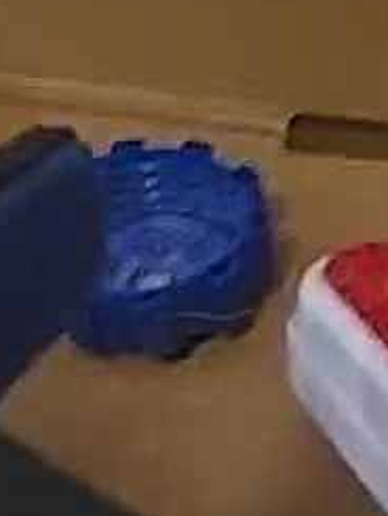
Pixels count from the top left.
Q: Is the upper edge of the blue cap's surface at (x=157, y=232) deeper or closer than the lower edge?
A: Deeper.
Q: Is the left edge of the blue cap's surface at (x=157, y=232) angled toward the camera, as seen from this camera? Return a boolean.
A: False
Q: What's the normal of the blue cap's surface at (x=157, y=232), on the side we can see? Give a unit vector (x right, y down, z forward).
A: x=-0.23, y=-0.71, z=-0.66
